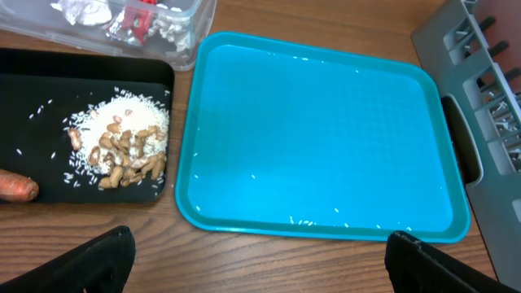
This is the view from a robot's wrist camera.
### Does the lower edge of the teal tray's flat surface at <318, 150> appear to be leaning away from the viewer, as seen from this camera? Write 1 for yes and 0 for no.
0

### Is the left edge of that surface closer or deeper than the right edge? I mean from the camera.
Closer.

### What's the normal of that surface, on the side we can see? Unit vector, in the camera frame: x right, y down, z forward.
(0.19, -0.36, -0.91)

